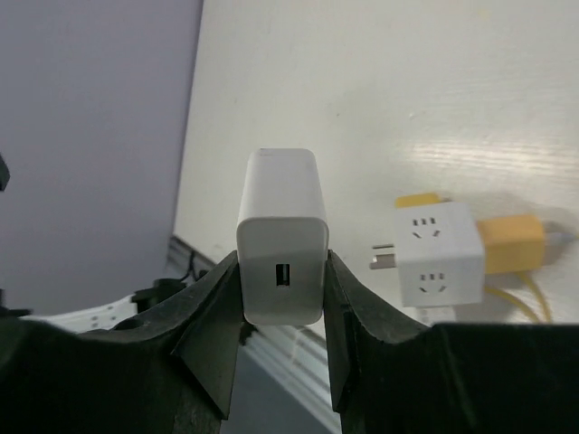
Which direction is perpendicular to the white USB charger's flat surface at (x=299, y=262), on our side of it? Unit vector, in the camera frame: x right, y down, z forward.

[0.01, 0.50, -0.87]

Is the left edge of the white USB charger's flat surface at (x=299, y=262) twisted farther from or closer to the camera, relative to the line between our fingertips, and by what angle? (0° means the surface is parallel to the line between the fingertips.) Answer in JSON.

{"direction": "closer", "degrees": 2}

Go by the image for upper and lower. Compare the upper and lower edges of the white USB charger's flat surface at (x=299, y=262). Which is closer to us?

Upper.

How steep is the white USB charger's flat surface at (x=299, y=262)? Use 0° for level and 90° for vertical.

60 degrees.

